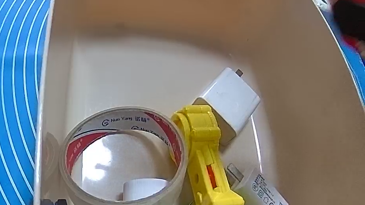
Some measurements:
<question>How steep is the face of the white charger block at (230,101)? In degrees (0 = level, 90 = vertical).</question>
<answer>2 degrees.</answer>
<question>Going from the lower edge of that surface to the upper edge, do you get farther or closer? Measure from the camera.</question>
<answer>Farther.</answer>
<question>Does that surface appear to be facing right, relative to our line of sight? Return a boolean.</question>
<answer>True</answer>
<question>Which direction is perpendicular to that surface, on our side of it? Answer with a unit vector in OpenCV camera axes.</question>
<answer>[0.40, -0.46, -0.79]</answer>
